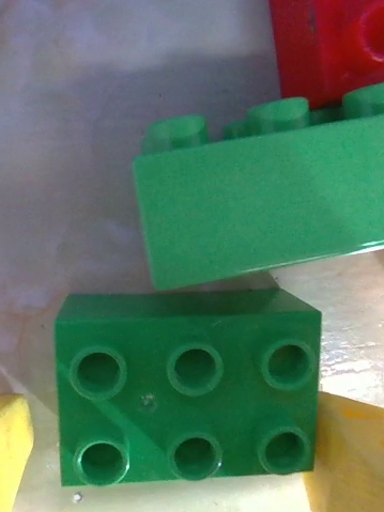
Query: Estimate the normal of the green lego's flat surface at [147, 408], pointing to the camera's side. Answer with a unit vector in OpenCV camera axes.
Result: [0.15, 0.07, -0.99]
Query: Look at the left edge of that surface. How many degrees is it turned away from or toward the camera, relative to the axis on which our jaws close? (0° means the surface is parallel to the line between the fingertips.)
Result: 5 deg toward
